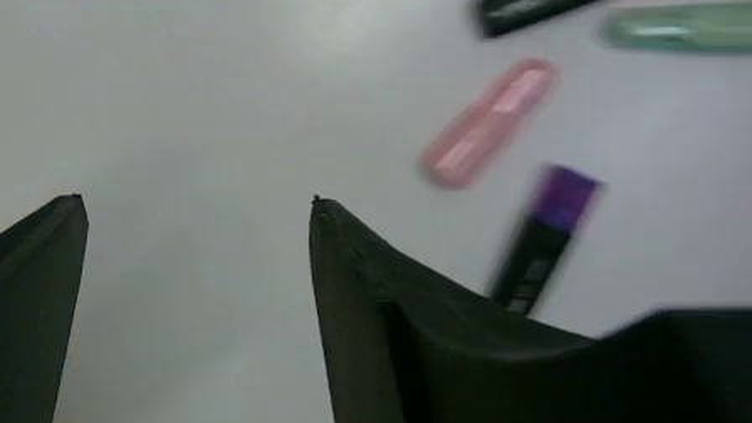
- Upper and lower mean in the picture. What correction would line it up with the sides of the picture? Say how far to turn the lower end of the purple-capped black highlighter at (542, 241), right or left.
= turn it 28° right
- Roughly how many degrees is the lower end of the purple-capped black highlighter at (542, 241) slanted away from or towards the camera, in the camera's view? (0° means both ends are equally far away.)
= 0°
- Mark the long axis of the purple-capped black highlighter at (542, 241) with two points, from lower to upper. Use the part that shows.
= (507, 308) and (578, 172)
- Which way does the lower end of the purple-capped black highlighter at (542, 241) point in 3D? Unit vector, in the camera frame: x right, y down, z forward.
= [-0.45, 0.89, 0.07]
